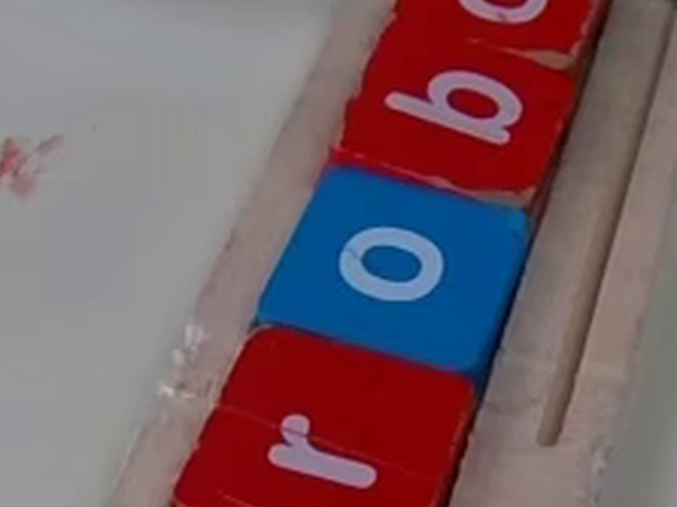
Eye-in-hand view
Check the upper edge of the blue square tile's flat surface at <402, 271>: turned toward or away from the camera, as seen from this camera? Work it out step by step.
Normal (right, down, forward): (0.01, -0.69, -0.72)
Result: away from the camera

